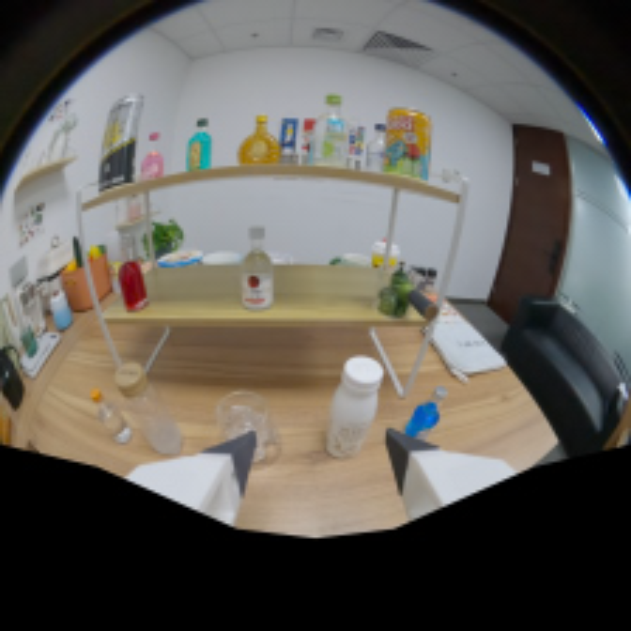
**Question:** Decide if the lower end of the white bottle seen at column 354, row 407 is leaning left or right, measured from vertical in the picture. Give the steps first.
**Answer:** Ends: lower column 339, row 457; upper column 366, row 357
Result: Left

